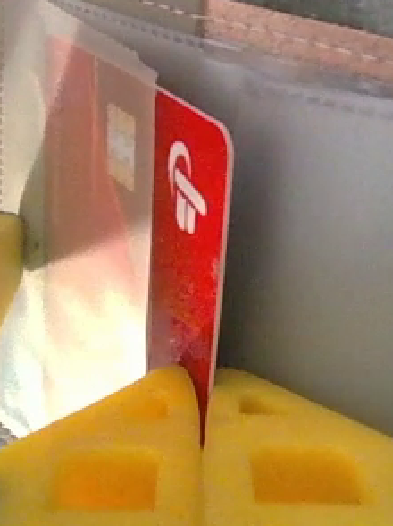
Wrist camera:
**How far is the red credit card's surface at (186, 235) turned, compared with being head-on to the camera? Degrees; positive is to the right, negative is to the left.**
-65

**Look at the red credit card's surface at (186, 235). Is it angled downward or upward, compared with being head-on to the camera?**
Down

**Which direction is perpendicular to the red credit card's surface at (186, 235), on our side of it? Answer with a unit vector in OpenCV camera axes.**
x=-0.90, y=0.11, z=-0.43

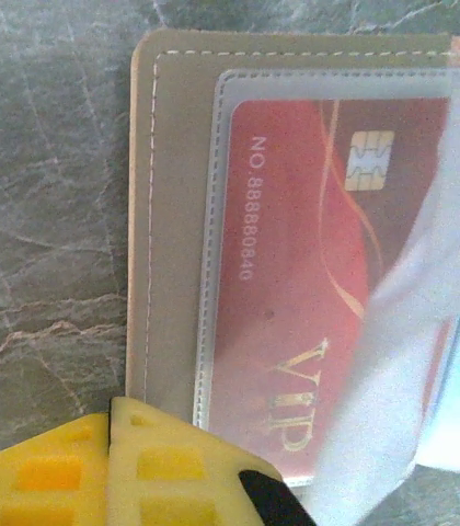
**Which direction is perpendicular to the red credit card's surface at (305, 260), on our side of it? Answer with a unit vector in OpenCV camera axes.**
x=0.37, y=0.31, z=-0.88

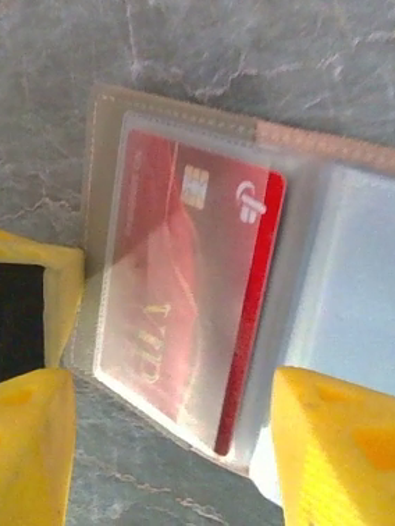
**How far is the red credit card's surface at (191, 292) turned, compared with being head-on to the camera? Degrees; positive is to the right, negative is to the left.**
-36

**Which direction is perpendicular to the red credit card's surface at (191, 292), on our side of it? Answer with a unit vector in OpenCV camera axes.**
x=-0.55, y=0.23, z=-0.80

